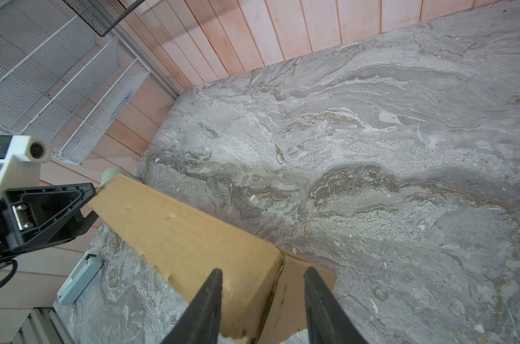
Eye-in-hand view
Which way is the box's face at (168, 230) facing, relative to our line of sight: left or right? Left
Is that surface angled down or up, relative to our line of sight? Up
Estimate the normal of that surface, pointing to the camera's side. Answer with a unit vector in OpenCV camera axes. [-0.31, -0.75, -0.58]
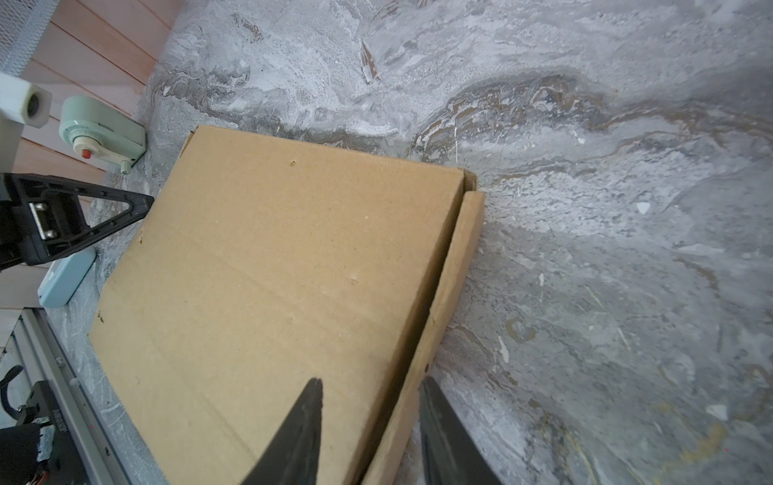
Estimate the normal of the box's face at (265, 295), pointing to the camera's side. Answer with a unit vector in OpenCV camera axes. [-0.35, -0.32, -0.88]
